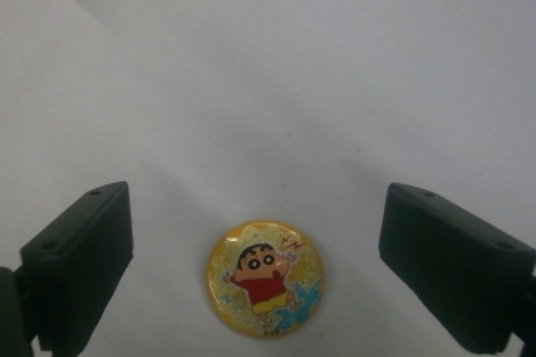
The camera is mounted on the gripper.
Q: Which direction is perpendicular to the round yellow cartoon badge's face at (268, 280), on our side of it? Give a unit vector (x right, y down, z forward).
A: (0.13, -0.07, -0.99)
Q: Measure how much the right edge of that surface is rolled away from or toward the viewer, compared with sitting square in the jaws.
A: 1° toward the viewer
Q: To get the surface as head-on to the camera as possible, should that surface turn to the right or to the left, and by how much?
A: turn it 8° to the left
